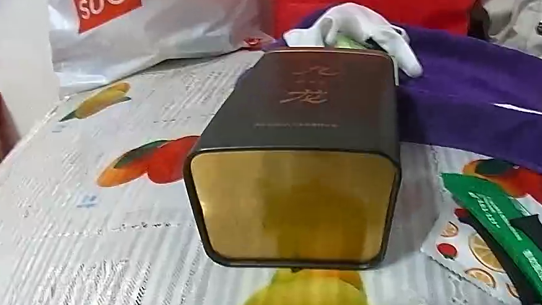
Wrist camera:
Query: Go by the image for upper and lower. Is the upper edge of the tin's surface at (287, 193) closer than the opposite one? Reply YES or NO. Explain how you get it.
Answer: Normal (right, down, forward): [-0.19, 0.54, -0.82]
Result: YES
